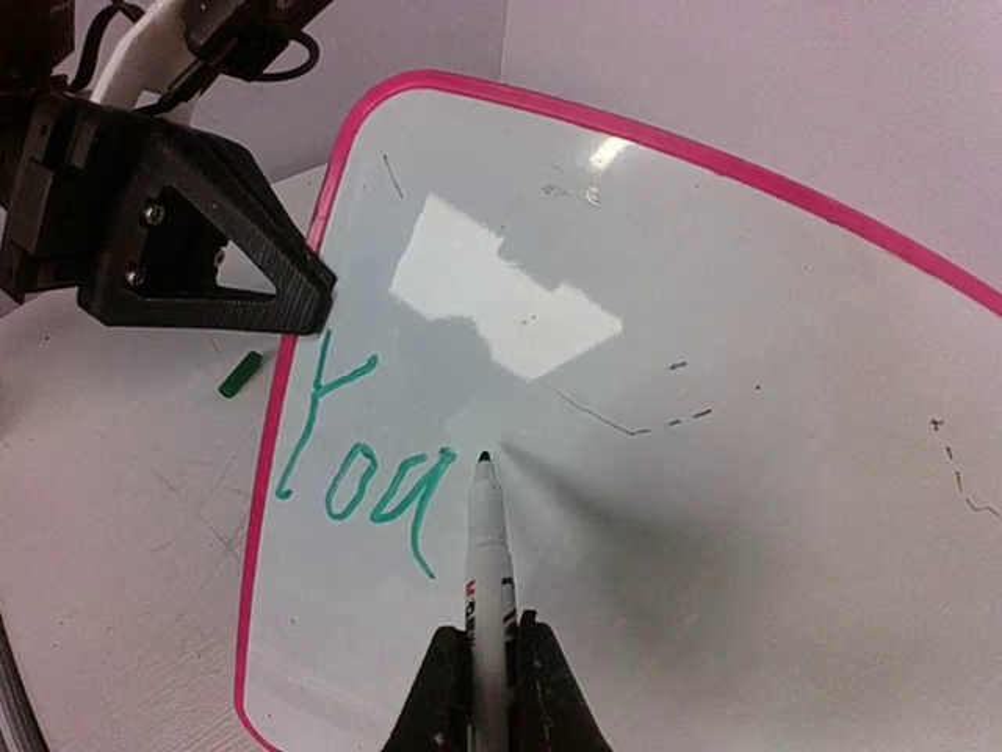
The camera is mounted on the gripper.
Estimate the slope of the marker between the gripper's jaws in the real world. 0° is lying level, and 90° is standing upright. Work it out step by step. Ends: lower column 495, row 751; upper column 485, row 451
Axis, upper to lower (right, down, forward): (0.04, 0.36, -0.93)
Up: (0.11, -0.64, -0.76)
Result: 29°.
